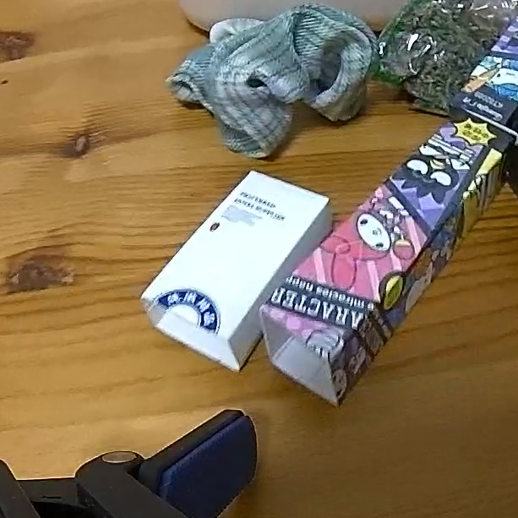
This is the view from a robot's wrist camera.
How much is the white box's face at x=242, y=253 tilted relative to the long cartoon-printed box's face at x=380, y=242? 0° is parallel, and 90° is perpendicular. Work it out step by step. Normal (right, down, forward): [-0.13, -0.65, -0.75]
Other normal: [0.00, -0.59, -0.81]
Result: 9°
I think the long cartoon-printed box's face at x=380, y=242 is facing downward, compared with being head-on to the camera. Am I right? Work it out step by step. Normal (right, down, forward): [0.00, -0.59, -0.81]
Result: No
